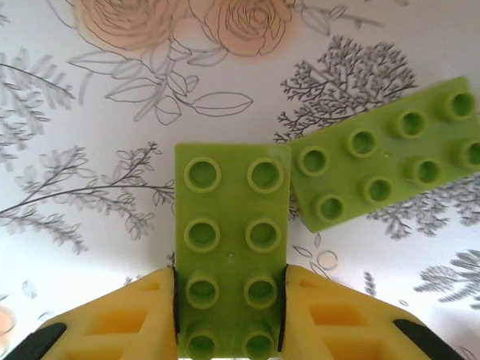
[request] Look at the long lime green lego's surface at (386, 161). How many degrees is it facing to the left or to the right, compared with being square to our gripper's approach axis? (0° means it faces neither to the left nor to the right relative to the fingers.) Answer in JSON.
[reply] {"direction": "left", "degrees": 2}
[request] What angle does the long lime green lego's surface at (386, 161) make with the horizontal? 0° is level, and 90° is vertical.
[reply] 2°
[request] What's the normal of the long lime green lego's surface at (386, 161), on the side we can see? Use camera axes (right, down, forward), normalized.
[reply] [0.03, 0.12, -0.99]
